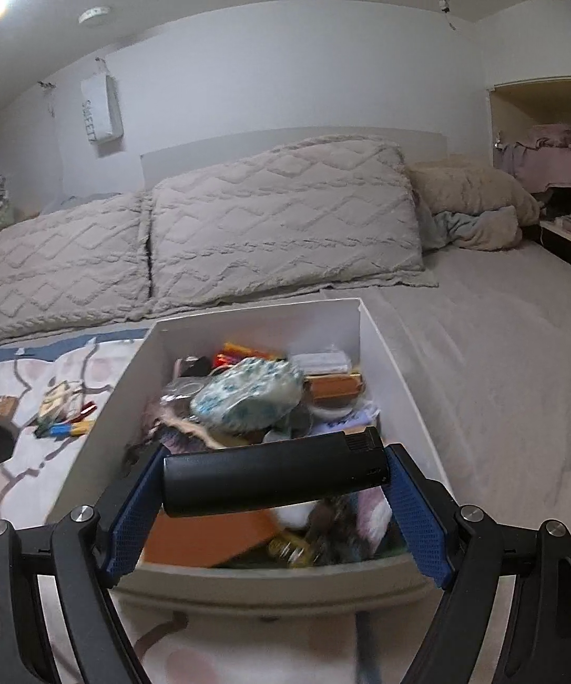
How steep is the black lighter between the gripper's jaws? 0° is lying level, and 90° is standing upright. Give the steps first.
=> Ends: right <391, 450>; left <161, 491>
Axis, left to right (right, down, forward): x=0.98, y=-0.13, z=0.17
Up: x=-0.09, y=-0.85, z=-0.52
Result: 3 deg
